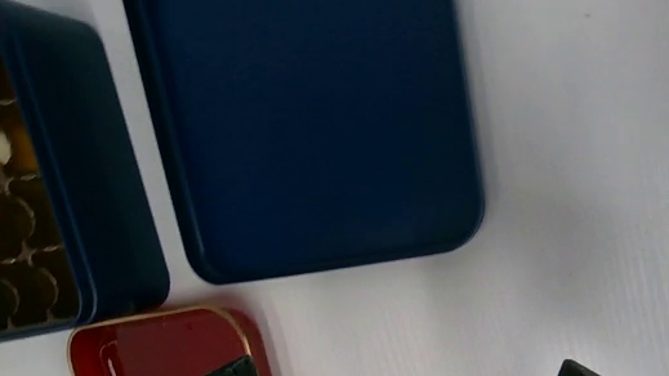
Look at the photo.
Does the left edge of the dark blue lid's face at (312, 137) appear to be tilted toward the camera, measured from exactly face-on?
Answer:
no
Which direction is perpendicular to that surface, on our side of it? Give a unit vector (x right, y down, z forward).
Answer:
[-0.51, 0.02, -0.86]
